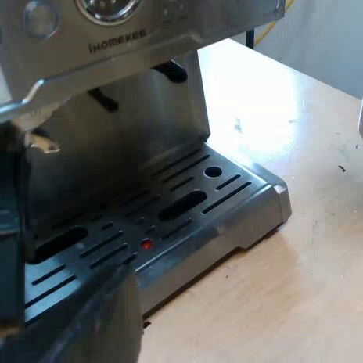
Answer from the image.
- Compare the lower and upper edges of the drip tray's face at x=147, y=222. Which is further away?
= the upper edge
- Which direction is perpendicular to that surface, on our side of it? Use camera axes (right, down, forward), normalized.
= (-0.06, -0.76, -0.64)
